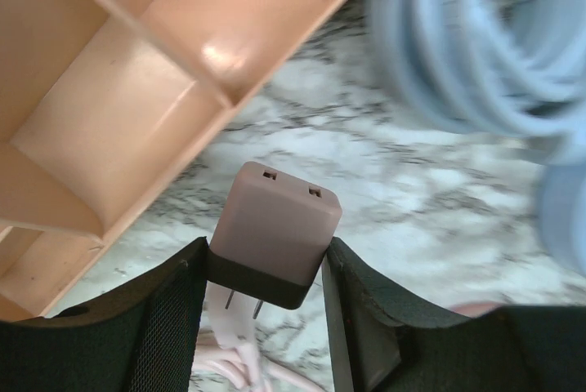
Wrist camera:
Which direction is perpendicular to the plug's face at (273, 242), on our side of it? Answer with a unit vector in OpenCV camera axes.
(0.00, 0.28, -0.96)
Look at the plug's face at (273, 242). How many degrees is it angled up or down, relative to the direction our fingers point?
up by 33°
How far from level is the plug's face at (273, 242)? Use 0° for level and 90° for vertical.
5°
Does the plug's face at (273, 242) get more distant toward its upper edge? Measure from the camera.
no
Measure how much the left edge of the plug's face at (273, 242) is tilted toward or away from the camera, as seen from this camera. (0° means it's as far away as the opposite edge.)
away from the camera by 3°
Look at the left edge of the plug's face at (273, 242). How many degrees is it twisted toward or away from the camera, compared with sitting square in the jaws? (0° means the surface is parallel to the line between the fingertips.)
away from the camera by 2°
